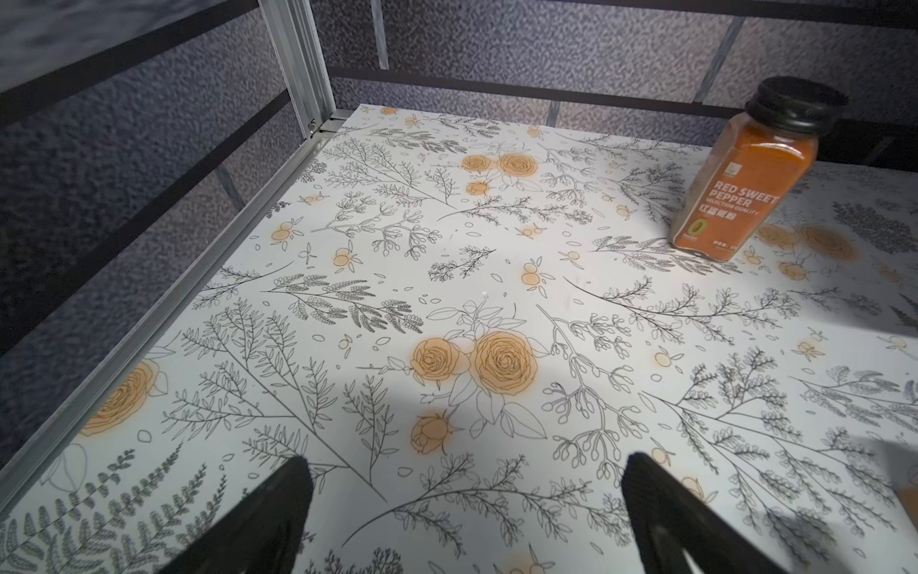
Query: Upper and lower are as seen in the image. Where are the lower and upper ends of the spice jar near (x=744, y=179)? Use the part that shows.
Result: (x=687, y=253) and (x=817, y=82)
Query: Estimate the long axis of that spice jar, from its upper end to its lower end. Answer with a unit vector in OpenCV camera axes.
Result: (-0.07, 0.66, 0.75)
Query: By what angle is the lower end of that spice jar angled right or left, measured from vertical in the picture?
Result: 37 deg left
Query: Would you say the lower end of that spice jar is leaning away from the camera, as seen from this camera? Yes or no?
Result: Yes
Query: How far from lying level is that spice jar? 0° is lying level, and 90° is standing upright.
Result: 86 deg
